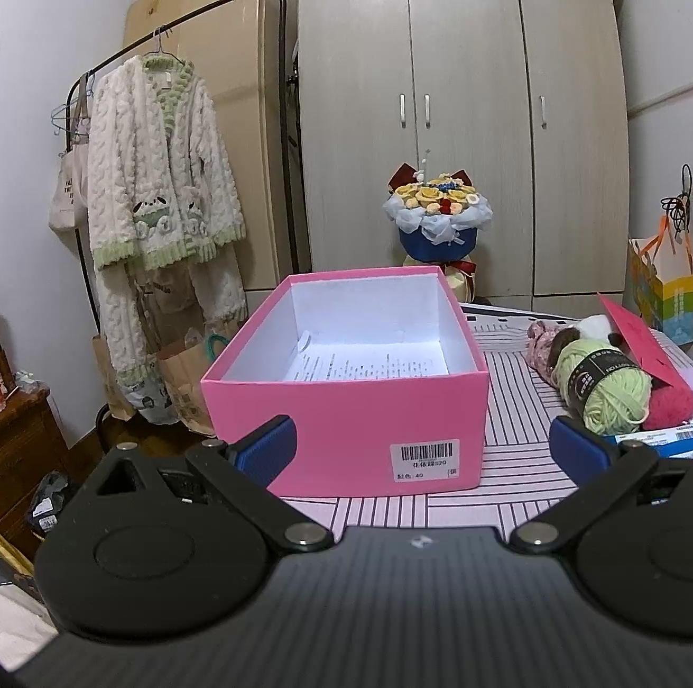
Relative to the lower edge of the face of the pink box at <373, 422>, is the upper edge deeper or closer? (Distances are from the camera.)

Closer.

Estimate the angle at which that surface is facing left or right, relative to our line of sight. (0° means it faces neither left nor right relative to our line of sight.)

Left by 3 degrees.

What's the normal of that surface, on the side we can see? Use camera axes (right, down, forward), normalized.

[-0.11, 0.43, -0.90]

